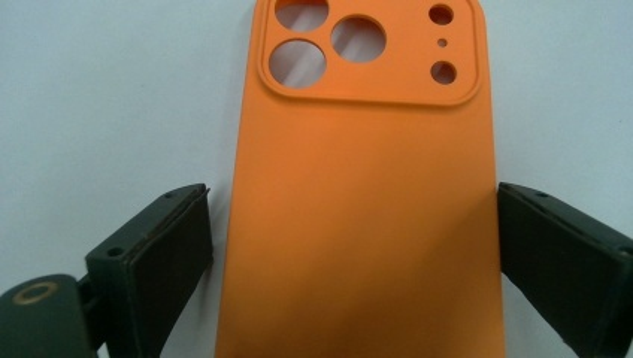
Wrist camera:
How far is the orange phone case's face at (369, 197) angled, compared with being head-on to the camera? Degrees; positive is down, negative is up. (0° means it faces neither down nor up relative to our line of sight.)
-7
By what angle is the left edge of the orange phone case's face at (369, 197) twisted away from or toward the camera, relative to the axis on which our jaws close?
Toward the camera by 1°
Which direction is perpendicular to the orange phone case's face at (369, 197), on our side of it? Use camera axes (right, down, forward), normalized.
x=0.02, y=-0.17, z=-0.99
